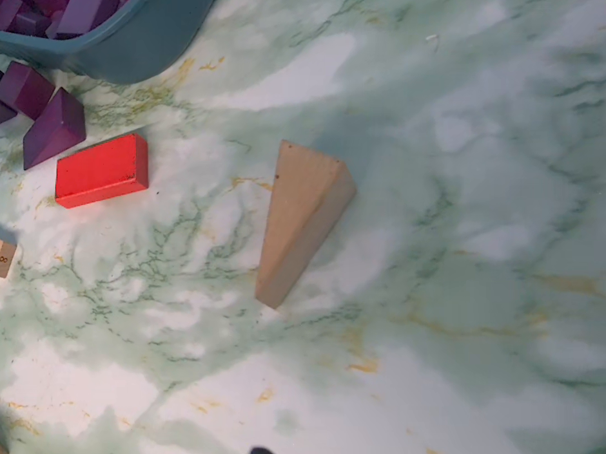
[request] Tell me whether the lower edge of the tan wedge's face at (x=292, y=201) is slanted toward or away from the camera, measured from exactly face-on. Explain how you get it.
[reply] Normal (right, down, forward): (-0.17, -0.27, -0.95)
Result: Toward
